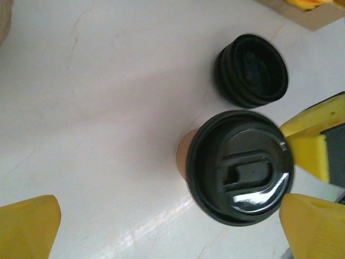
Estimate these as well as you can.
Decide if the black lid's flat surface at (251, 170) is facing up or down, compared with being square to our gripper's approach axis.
Up.
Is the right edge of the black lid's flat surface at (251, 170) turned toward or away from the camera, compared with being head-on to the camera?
Away.
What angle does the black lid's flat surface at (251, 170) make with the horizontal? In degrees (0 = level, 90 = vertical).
7 degrees.
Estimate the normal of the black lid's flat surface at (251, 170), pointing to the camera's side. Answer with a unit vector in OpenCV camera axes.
(0.38, 0.00, -0.92)
